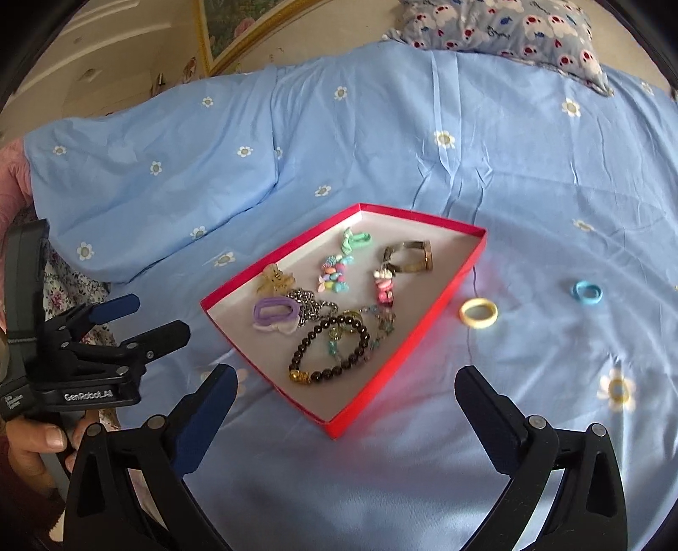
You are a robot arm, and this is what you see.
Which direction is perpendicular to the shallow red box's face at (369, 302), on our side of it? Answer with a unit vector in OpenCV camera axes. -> x=-0.19, y=-0.82, z=-0.54
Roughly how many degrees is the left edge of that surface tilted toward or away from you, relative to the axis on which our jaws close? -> away by 11 deg
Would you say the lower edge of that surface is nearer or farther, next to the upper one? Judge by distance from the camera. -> nearer
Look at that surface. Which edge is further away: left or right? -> left
